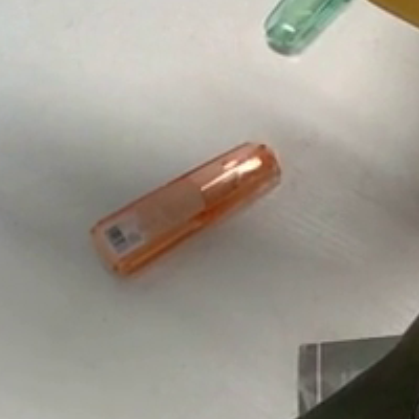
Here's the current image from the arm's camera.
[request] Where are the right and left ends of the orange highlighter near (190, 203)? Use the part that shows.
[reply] (273, 153) and (101, 257)
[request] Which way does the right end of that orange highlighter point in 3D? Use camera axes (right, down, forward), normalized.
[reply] [0.84, -0.54, 0.10]
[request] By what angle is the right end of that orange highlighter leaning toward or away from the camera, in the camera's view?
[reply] Away by 5°.
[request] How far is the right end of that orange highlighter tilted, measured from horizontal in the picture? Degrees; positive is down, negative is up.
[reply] -31
